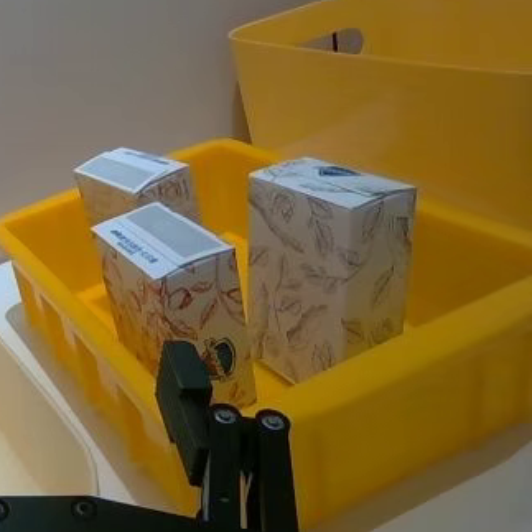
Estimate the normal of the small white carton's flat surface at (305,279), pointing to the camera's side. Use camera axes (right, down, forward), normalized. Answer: x=-0.77, y=0.27, z=-0.58
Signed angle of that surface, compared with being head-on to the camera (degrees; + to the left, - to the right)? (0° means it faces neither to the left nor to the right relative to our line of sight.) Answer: 50
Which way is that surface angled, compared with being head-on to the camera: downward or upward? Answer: down
